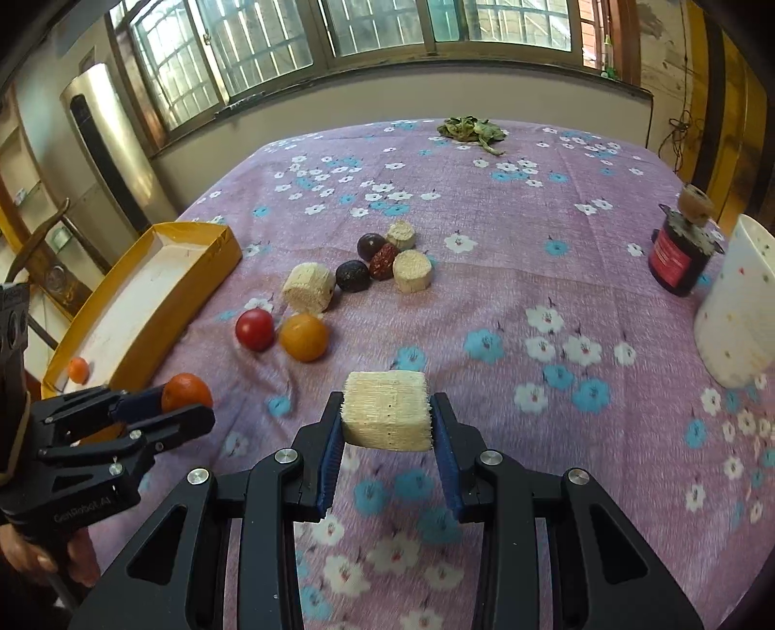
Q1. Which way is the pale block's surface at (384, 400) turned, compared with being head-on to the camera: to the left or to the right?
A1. To the left.

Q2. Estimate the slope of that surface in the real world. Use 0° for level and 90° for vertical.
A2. 6 degrees.

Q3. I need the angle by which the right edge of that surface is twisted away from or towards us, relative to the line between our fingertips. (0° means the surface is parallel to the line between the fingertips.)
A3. 7 degrees towards us.

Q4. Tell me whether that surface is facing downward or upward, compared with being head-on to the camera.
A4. Upward.

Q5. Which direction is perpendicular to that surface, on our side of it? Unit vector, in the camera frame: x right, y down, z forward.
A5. x=-0.12, y=-0.69, z=-0.71

